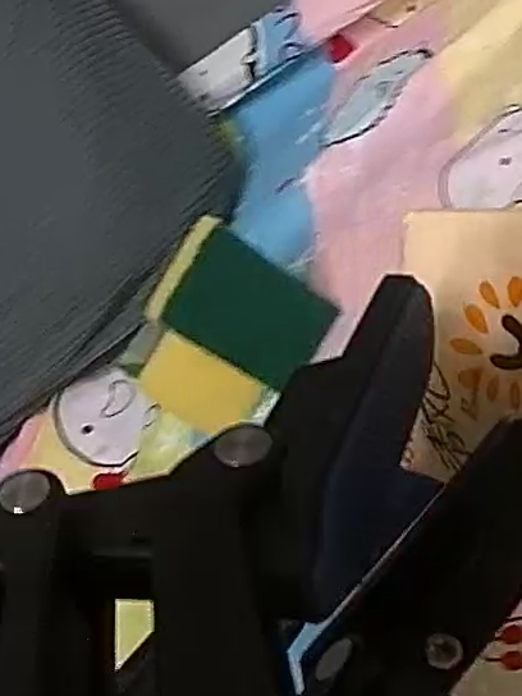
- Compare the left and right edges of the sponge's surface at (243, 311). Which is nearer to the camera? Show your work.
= Normal (right, down, forward): x=0.31, y=0.30, z=-0.90
Result: the left edge
